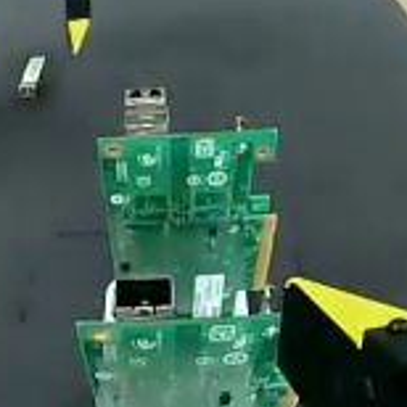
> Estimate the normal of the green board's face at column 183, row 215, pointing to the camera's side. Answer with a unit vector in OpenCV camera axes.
(0.09, 0.74, -0.67)
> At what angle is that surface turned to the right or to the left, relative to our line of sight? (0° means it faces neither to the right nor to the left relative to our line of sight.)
6 degrees right
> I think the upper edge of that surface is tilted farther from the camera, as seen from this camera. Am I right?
No
